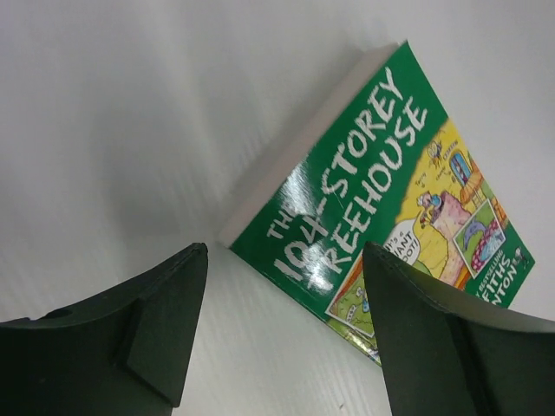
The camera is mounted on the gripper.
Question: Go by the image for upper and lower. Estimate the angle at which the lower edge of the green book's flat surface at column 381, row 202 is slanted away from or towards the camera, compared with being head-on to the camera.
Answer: 11 degrees away

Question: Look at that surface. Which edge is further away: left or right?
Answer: Right

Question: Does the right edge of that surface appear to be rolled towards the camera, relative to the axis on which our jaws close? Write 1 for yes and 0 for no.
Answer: 0

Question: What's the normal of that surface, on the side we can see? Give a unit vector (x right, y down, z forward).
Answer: x=0.42, y=0.16, z=-0.89

